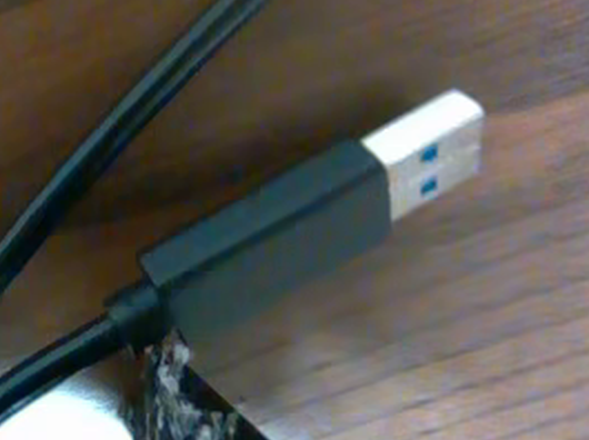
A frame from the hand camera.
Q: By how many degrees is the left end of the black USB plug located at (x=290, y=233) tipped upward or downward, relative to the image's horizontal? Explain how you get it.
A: Ends: left (x=120, y=331); right (x=489, y=117)
Result: down by 30 deg
